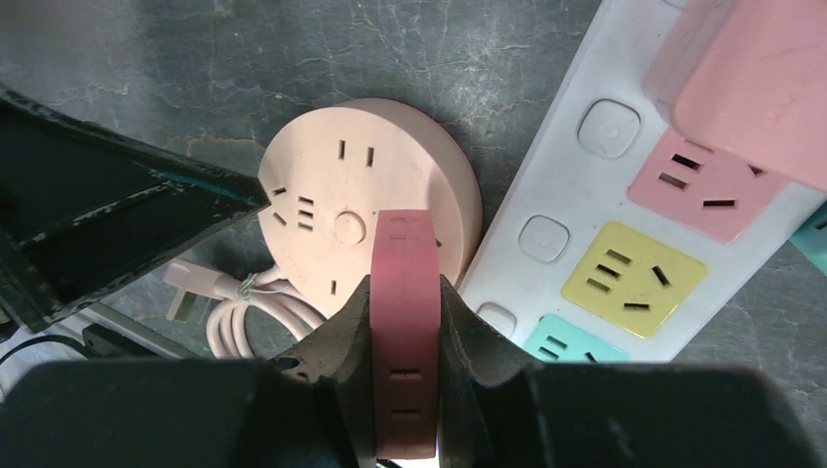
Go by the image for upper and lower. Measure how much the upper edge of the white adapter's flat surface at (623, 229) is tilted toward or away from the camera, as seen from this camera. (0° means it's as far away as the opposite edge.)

21° toward

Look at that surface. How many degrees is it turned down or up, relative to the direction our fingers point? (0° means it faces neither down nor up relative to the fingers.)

27° up

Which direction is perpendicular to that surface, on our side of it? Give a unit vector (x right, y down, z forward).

x=-0.38, y=0.37, z=-0.85

